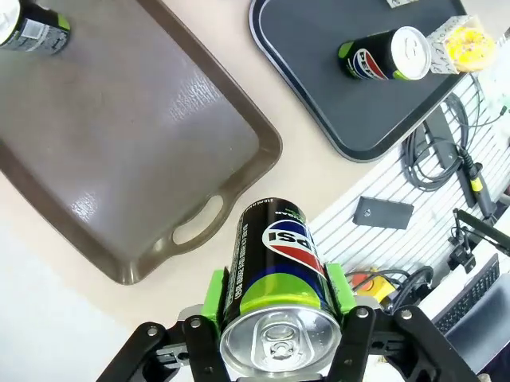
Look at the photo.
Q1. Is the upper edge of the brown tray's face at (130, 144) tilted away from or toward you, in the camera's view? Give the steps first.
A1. Normal (right, down, forward): [0.18, 0.35, -0.92]
Result: toward

